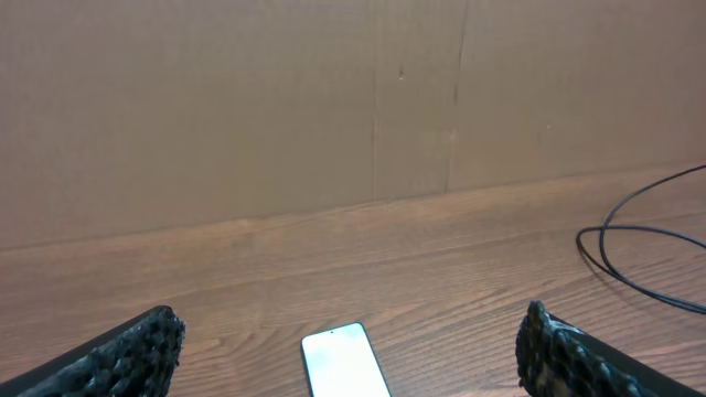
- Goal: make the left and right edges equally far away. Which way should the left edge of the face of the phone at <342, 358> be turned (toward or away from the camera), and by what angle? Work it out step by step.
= Normal (right, down, forward): [-0.04, -0.84, -0.53]
Result: Turn it 4° toward the camera.
